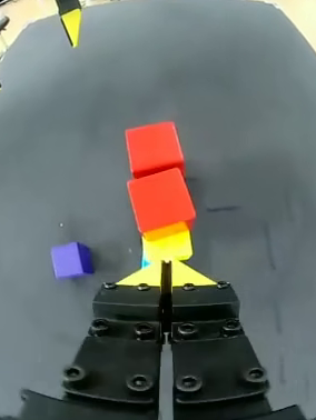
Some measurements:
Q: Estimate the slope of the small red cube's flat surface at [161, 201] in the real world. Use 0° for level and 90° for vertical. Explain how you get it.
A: Normal (right, down, forward): x=-0.10, y=-0.25, z=-0.96
Up: x=-0.08, y=-0.28, z=-0.96
Result: 2 degrees
